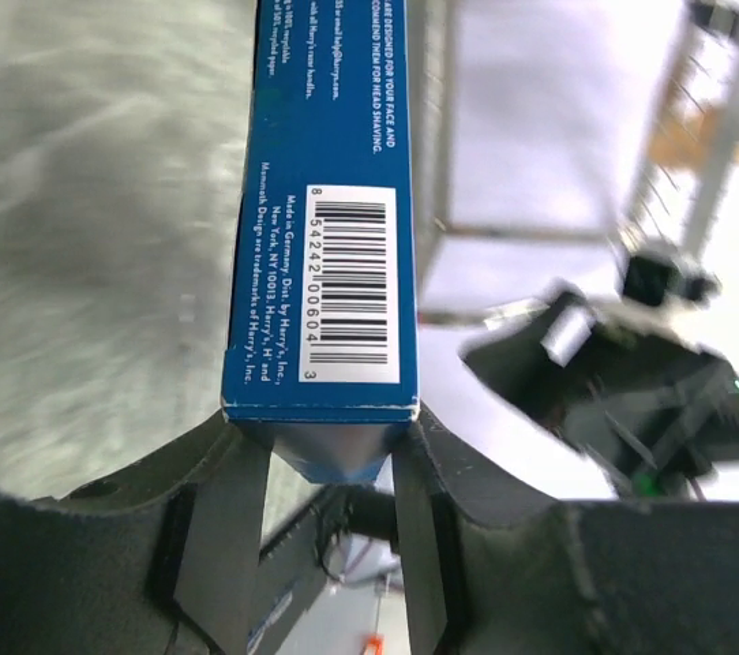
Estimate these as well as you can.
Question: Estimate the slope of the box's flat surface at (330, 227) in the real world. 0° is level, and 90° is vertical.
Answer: 75 degrees

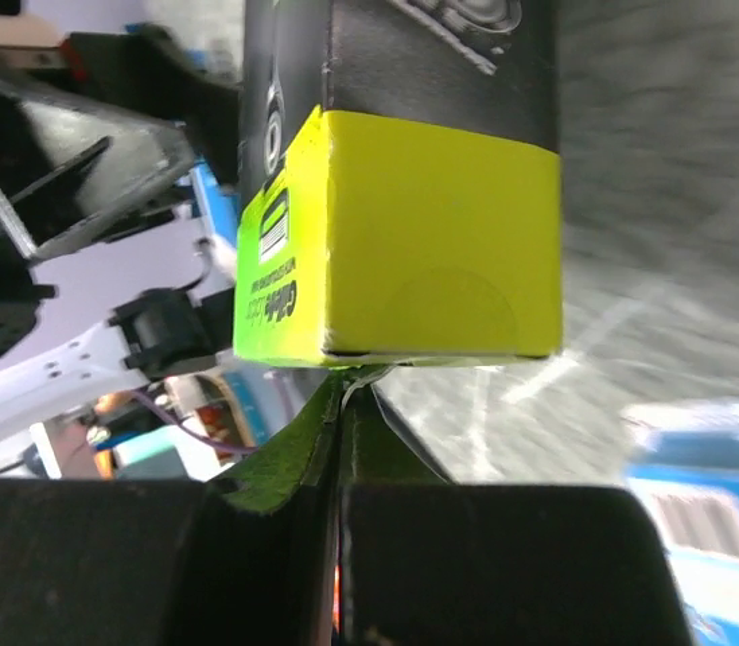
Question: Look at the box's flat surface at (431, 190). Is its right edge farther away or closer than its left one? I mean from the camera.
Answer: farther away

